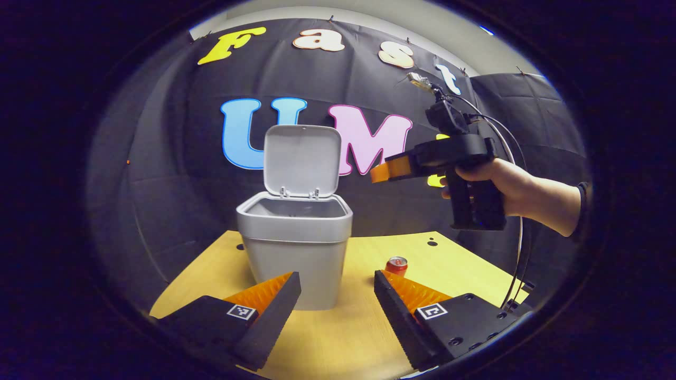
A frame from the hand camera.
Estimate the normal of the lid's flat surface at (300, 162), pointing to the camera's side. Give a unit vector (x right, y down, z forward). [0.16, 0.30, -0.94]
